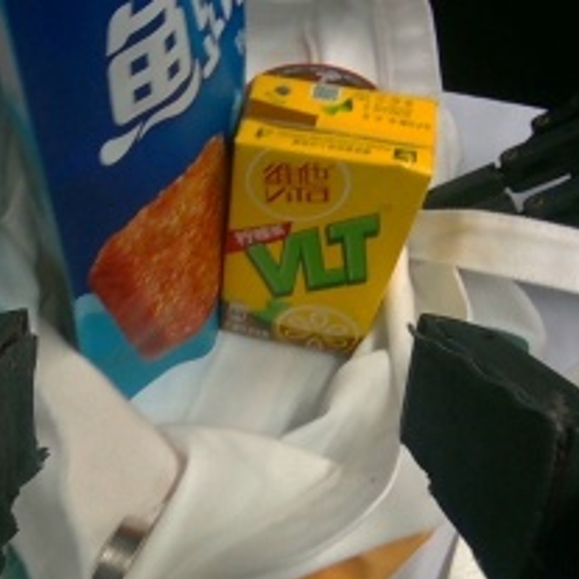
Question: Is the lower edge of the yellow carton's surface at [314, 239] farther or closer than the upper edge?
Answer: farther

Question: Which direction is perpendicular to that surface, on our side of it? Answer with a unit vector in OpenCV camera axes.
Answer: x=-0.16, y=0.72, z=-0.67

